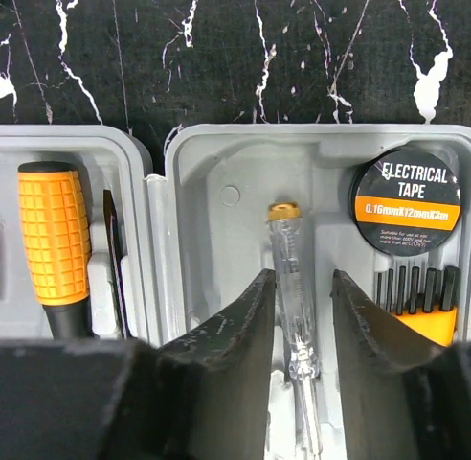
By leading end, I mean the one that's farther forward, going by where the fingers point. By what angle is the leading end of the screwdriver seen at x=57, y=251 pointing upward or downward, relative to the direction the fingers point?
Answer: 54° upward.
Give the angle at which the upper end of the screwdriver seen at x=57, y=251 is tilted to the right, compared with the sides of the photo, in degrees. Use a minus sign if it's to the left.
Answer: -6
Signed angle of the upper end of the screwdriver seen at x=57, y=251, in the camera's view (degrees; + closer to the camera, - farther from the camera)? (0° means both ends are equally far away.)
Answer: 16
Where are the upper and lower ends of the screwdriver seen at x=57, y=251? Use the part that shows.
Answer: x=47, y=161 and x=67, y=340
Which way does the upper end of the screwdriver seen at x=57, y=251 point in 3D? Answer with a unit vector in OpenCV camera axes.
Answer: x=0.01, y=-0.97, z=-0.23
